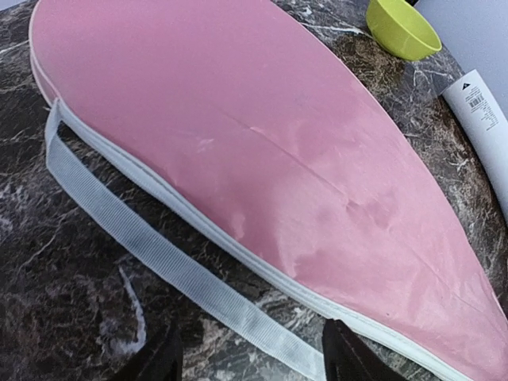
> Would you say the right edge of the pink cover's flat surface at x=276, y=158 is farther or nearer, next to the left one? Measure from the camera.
Farther.
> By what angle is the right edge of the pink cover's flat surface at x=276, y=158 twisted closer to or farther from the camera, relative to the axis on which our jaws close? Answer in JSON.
{"direction": "farther", "degrees": 17}
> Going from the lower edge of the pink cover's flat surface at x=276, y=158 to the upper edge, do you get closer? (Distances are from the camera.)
No.
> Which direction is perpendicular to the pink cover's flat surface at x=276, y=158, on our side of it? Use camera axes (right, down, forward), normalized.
x=0.29, y=-0.32, z=-0.90
